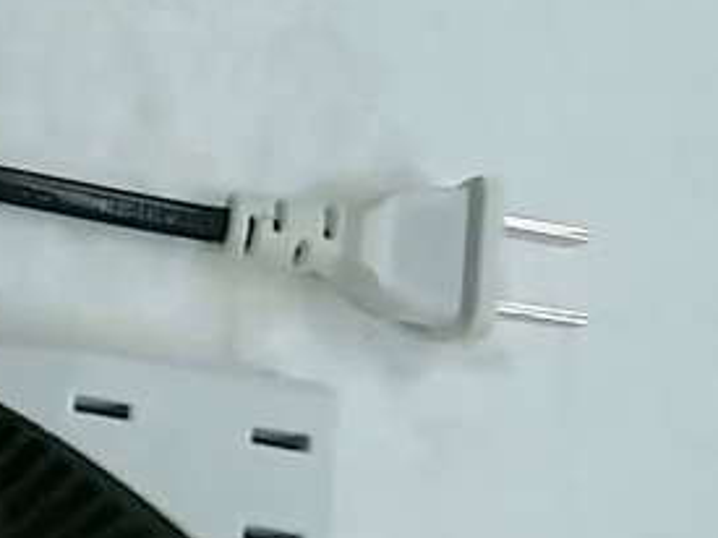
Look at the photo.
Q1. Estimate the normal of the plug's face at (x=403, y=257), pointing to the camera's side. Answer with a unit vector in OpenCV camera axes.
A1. (0.28, -0.15, -0.95)

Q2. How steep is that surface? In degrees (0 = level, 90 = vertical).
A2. 14 degrees

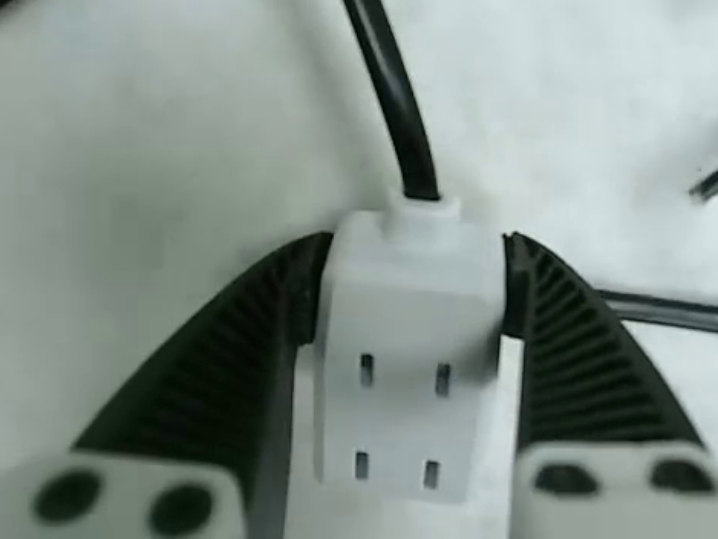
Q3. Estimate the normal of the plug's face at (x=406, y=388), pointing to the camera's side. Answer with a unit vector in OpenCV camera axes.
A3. (-0.18, 0.53, -0.83)

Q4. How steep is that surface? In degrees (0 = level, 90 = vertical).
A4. 3 degrees

